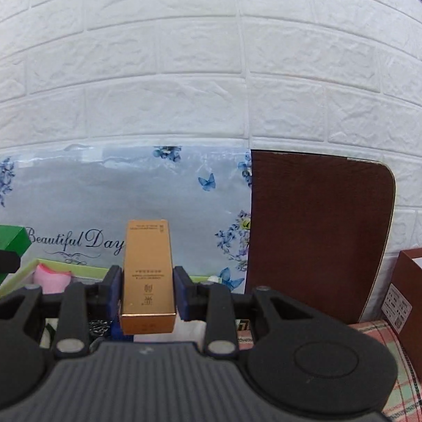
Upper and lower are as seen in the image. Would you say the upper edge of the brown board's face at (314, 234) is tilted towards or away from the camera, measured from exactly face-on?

Towards

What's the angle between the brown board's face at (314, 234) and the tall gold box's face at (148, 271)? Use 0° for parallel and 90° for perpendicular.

68°

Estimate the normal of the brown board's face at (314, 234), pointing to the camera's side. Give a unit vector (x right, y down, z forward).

[-0.01, 0.28, -0.96]

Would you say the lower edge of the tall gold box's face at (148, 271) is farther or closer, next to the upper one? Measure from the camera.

Closer

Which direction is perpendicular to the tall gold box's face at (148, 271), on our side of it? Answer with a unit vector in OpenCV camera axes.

[0.12, -0.78, -0.62]

